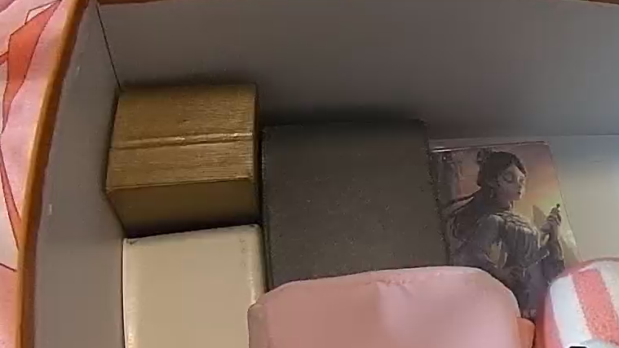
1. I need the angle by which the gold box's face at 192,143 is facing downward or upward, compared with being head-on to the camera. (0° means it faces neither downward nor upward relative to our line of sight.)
up by 31°
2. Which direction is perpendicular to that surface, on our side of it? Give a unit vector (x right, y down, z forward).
x=0.00, y=-0.47, z=-0.89
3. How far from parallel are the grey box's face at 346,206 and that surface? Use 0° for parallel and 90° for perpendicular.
4°
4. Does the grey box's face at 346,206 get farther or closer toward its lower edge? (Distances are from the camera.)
closer
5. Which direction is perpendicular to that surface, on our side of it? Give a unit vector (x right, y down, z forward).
x=-0.03, y=-0.51, z=-0.86
